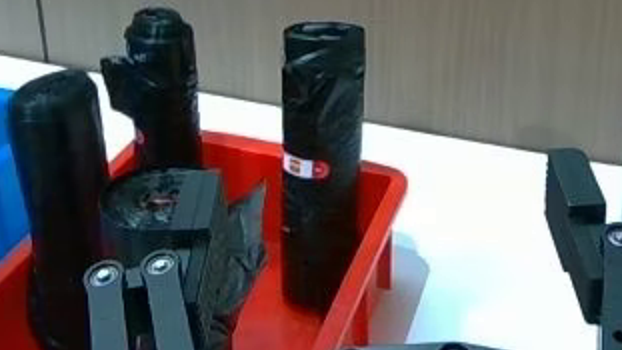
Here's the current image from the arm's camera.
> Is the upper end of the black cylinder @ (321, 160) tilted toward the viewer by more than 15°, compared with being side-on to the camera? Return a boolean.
true
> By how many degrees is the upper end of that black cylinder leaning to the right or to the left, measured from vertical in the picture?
right by 1°
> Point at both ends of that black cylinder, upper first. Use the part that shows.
(324, 22) and (317, 310)
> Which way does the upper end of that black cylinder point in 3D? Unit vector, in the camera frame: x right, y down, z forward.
(0.01, -0.89, -0.46)
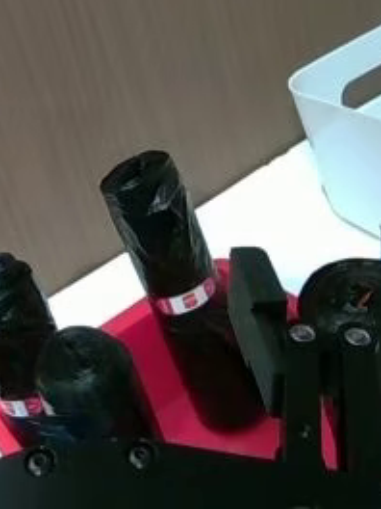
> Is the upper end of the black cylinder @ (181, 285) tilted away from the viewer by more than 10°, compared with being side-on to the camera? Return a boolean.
false
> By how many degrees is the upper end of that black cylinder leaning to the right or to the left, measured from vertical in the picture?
left by 21°
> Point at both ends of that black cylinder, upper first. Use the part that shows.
(131, 157) and (237, 428)
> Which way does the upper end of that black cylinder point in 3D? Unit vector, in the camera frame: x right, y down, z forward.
(-0.31, -0.83, -0.47)
